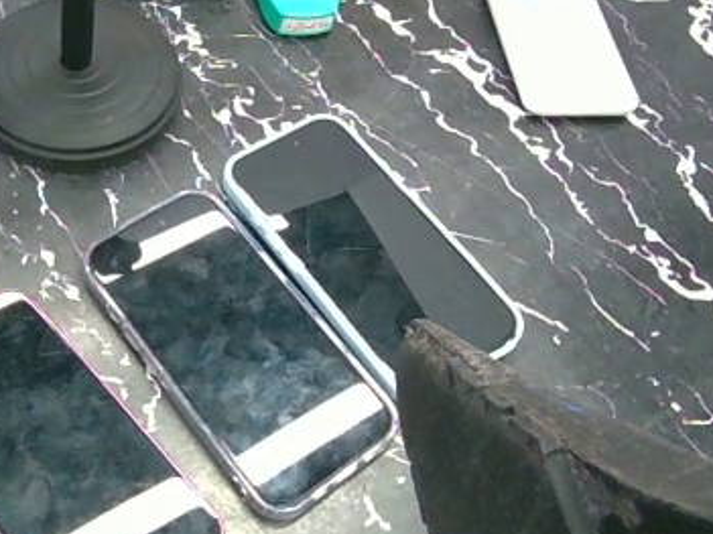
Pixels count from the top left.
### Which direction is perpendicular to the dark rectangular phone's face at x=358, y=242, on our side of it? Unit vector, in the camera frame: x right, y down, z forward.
[0.23, -0.50, -0.83]

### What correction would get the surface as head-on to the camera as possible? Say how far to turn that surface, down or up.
Turn it down by 33 degrees

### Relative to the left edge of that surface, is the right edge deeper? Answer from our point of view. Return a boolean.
True

